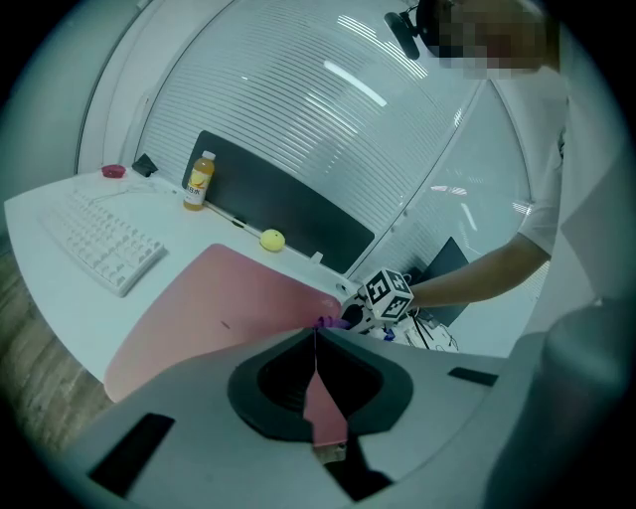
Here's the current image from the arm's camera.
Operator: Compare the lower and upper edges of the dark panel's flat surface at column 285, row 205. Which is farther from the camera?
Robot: lower
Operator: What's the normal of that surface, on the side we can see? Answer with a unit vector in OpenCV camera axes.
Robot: x=0.08, y=0.47, z=-0.88
